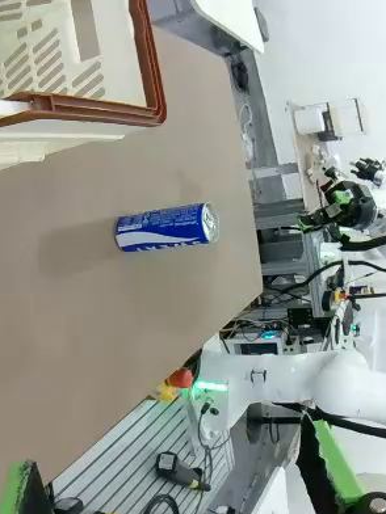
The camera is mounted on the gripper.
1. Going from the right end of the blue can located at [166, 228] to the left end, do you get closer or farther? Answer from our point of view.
Farther.
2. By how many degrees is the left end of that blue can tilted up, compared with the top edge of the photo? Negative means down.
-9
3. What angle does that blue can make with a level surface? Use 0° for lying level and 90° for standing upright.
86°.
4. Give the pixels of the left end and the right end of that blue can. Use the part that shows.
[115, 237] and [217, 221]
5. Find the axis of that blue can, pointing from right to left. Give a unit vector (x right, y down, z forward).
x=-0.92, y=0.12, z=0.38
